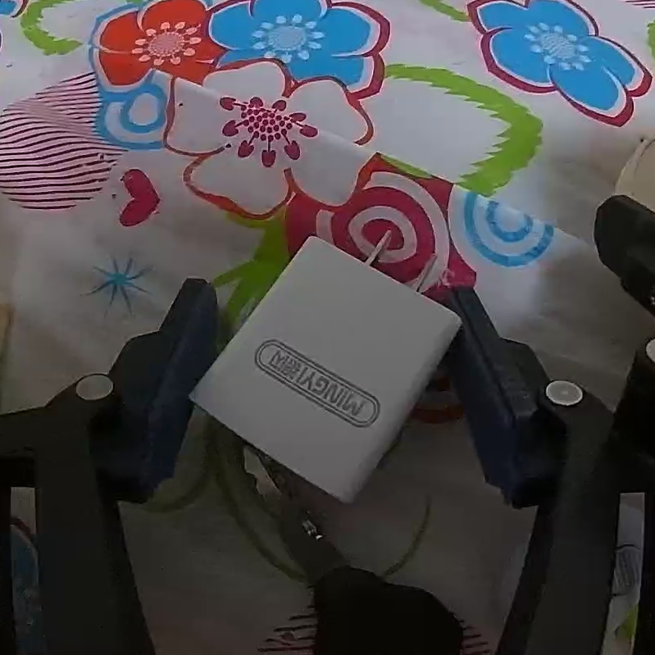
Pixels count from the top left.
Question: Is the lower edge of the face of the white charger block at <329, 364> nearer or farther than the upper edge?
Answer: Nearer

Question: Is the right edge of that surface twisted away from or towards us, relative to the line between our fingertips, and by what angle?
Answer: Towards by 1°

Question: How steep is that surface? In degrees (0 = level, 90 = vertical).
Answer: 3°

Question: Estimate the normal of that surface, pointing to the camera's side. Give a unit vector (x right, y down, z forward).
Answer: x=0.00, y=-0.29, z=-0.96

